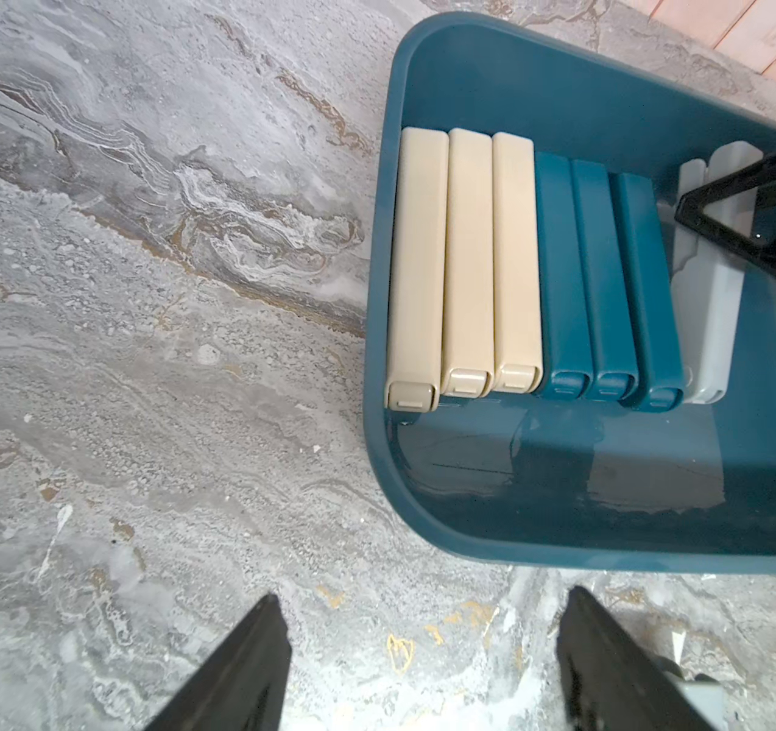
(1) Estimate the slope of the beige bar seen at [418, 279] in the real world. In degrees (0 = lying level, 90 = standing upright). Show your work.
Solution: Ends: upper [426, 129]; lower [410, 411]
Axis, lower to upper (right, down, forward): (0.07, -0.97, 0.22)
Up: (0.18, -0.25, -0.95)
Result: 3°
